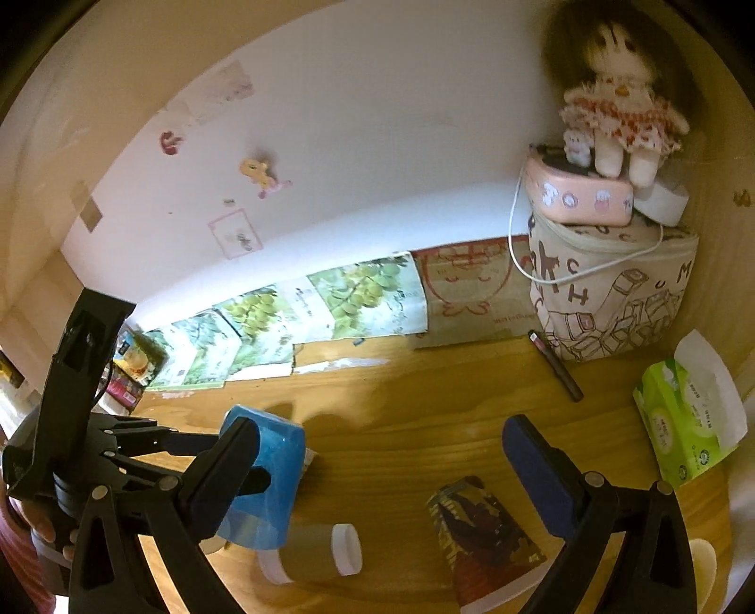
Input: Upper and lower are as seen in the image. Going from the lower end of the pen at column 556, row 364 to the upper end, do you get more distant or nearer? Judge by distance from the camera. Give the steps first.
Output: Ends: upper column 531, row 330; lower column 580, row 400
Axis, lower to upper (right, down, forward): x=-0.20, y=-0.59, z=0.78
Result: more distant
